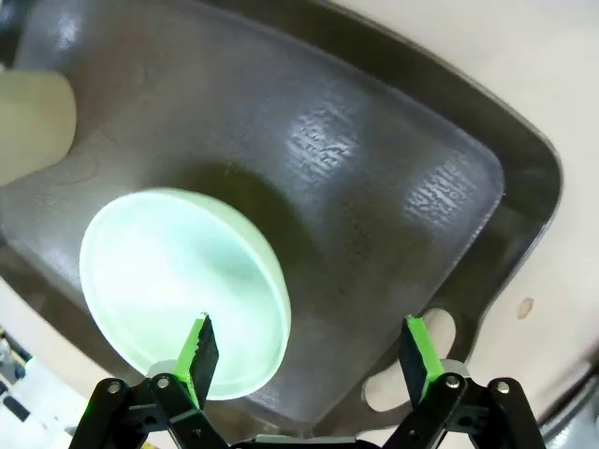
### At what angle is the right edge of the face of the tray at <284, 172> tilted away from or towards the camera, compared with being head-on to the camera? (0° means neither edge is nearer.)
towards the camera by 14°

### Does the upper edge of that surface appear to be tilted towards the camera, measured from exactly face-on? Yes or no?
yes

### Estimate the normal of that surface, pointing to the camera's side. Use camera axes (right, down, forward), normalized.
[-0.19, 0.34, -0.92]

